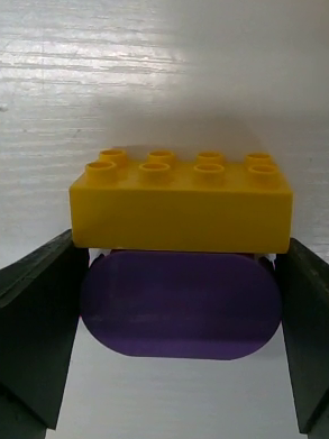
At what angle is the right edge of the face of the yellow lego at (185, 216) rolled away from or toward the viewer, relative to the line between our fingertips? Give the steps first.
Normal (right, down, forward): x=-0.12, y=0.37, z=-0.92
Line between the fingertips: x=1.00, y=0.01, z=-0.08
Result: Toward the viewer by 2 degrees.

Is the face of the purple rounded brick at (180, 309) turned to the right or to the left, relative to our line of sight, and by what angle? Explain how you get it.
Normal (right, down, forward): x=-0.12, y=0.31, z=-0.94
Result: To the left by 6 degrees.

